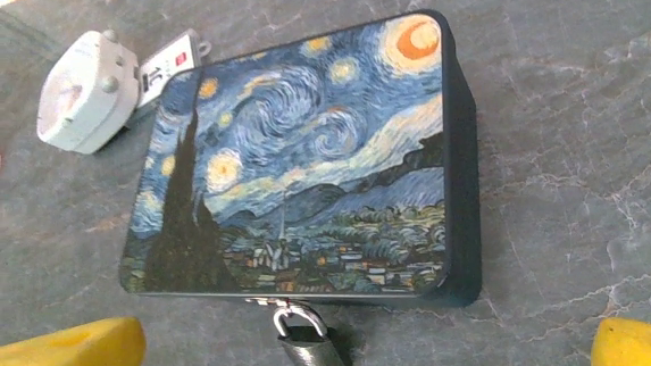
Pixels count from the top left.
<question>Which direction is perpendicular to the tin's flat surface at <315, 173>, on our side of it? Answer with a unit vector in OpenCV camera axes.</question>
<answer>x=-0.48, y=-0.32, z=-0.81</answer>
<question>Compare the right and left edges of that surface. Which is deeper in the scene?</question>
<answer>Left</answer>
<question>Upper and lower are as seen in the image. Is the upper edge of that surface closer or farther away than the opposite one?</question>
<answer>Farther away</answer>
